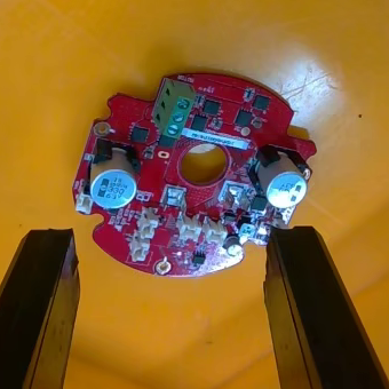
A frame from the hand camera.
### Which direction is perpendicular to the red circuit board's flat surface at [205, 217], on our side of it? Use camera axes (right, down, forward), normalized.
(0.18, 0.59, -0.79)

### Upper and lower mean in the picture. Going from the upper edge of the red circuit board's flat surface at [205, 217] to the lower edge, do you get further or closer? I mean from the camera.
Further.

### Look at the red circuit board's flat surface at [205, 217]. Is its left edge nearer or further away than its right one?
Nearer.

